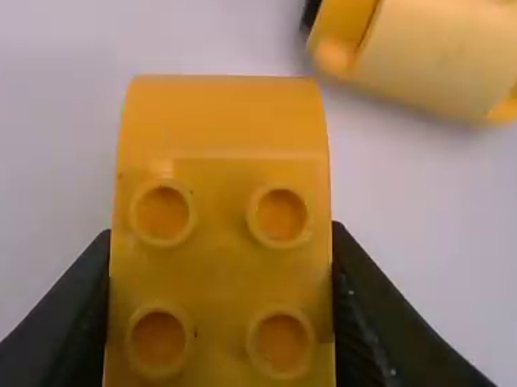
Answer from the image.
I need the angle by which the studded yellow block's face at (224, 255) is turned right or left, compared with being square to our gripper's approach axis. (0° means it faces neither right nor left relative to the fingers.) 2 degrees right.
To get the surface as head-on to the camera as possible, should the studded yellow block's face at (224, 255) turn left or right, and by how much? Turn it 2 degrees left.
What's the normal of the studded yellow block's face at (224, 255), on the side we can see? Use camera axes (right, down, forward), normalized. [0.10, -0.05, -0.99]
